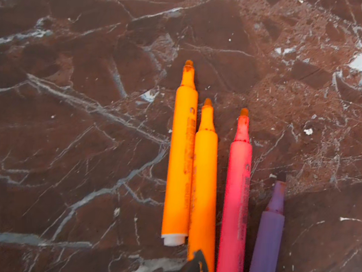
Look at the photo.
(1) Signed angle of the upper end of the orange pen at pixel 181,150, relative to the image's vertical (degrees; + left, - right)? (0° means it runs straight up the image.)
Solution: -5
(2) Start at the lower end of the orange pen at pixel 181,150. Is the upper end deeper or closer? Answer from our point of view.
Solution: Deeper.
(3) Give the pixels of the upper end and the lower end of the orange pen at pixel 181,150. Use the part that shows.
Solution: 189,60 and 173,245
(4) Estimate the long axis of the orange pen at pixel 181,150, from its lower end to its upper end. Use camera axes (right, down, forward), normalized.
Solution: (0.08, -0.93, 0.37)
